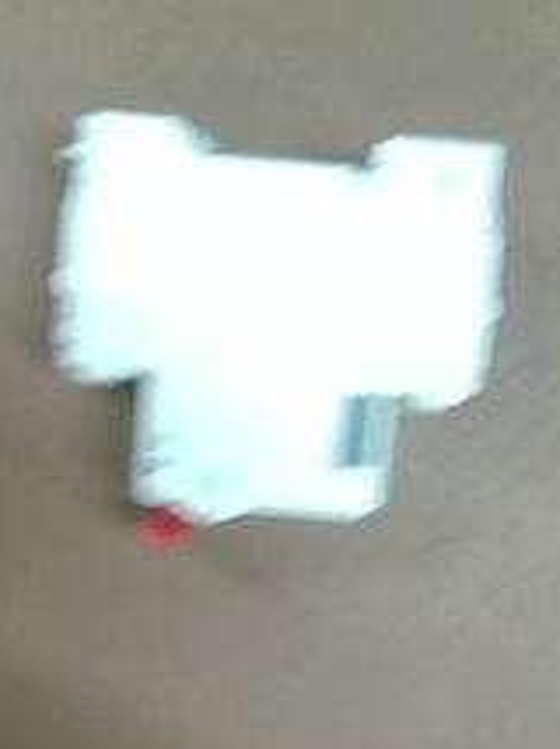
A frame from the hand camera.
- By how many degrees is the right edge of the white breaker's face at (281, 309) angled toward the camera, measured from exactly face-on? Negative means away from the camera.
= -2
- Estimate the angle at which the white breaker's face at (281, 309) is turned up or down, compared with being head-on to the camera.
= 5 deg up
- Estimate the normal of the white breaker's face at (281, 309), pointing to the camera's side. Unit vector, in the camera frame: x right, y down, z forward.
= [0.04, -0.04, -1.00]
